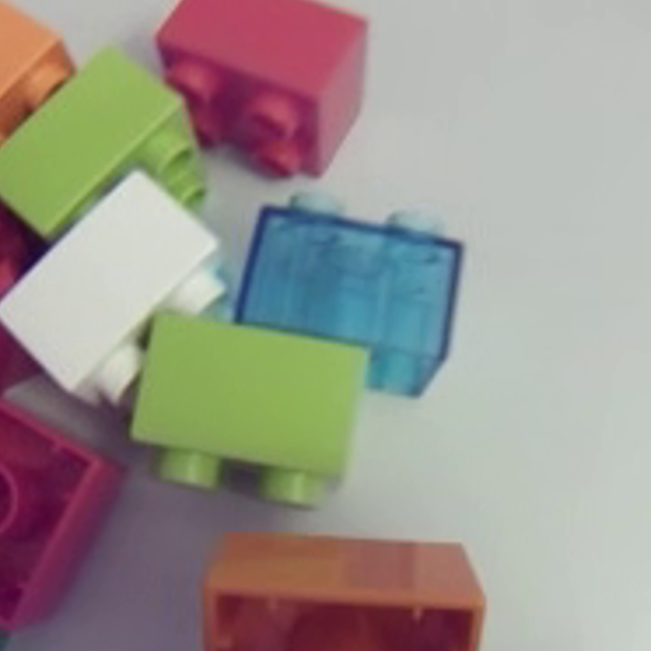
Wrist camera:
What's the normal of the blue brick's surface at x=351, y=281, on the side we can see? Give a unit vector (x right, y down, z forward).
x=-0.01, y=-0.20, z=-0.98
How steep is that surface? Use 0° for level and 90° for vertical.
4°
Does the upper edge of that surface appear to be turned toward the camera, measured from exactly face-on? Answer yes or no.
no
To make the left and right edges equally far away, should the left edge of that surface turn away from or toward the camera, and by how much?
turn it 1° away from the camera
